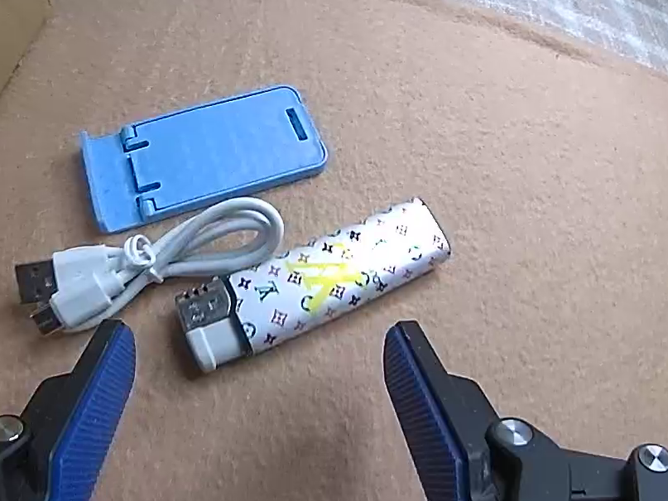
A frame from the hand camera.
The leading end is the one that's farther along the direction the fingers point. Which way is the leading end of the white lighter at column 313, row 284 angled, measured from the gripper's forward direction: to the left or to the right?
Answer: right
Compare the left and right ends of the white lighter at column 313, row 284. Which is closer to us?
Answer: left
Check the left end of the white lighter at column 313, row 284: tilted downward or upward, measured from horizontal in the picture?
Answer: down
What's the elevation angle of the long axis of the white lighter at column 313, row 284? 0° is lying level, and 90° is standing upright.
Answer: 1 deg
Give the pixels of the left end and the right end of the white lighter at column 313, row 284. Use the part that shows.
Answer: column 186, row 340 and column 439, row 223
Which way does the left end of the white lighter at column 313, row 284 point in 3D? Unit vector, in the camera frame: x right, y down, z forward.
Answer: (-0.87, 0.40, -0.30)
